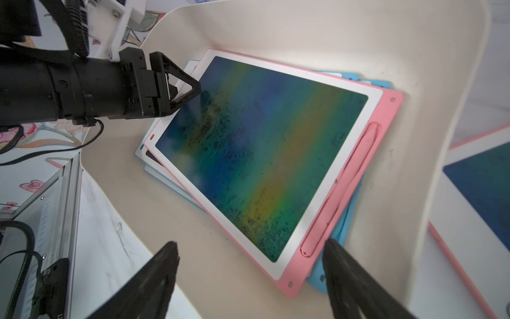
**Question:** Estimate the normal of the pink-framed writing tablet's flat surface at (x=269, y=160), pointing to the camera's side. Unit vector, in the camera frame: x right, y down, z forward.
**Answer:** x=-0.42, y=-0.28, z=-0.86

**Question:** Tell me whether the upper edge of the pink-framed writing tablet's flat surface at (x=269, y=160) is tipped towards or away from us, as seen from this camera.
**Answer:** away

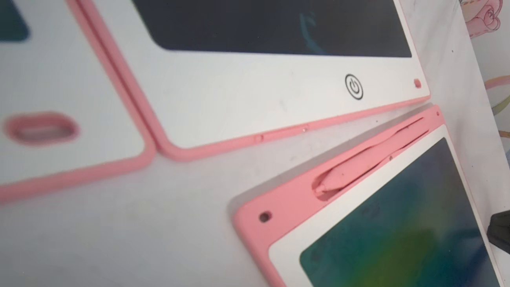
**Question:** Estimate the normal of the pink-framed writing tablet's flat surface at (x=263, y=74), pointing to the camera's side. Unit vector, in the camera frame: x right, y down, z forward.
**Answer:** x=0.42, y=-0.39, z=-0.82

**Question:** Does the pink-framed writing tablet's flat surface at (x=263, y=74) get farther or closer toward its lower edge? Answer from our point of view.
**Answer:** closer

